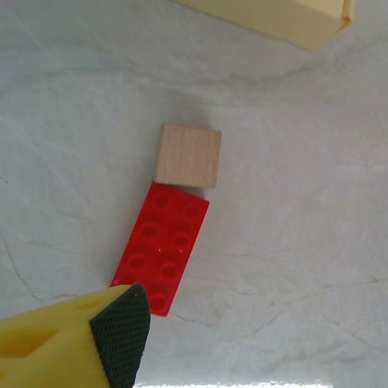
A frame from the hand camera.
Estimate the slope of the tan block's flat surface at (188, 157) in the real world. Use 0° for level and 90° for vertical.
2 degrees
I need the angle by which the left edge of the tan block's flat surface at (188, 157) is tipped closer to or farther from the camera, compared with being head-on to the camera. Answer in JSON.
{"direction": "closer", "degrees": 6}
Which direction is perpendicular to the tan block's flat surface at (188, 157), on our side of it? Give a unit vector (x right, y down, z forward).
[0.12, 0.07, -0.99]
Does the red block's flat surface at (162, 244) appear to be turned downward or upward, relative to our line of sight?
down
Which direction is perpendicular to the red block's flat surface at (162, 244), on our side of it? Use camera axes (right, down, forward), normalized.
[0.17, 0.08, -0.98]
